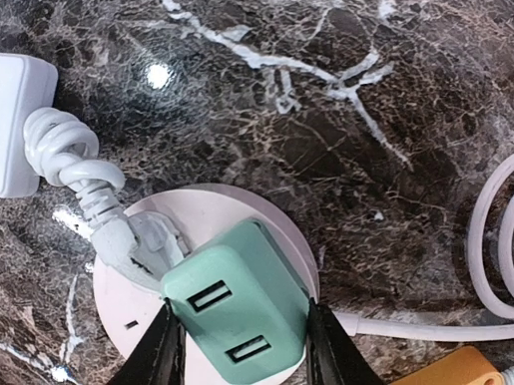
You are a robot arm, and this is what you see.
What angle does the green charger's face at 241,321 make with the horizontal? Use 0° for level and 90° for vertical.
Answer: 6°
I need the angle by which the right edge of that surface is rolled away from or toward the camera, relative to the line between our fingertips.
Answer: toward the camera by 3°
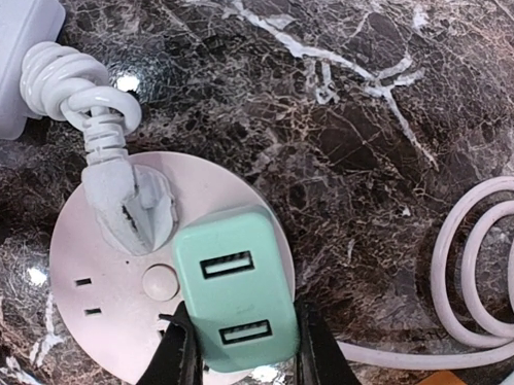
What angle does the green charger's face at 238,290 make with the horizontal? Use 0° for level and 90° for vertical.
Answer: 2°
